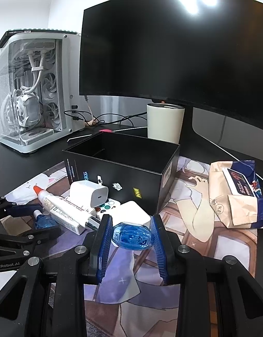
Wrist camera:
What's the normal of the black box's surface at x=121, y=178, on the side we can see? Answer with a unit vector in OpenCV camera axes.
[-0.44, 0.43, -0.79]
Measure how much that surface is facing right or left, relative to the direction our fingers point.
left by 28°
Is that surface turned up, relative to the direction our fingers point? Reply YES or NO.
NO
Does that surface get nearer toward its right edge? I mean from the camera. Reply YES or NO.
YES
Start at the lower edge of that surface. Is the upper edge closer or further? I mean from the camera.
closer
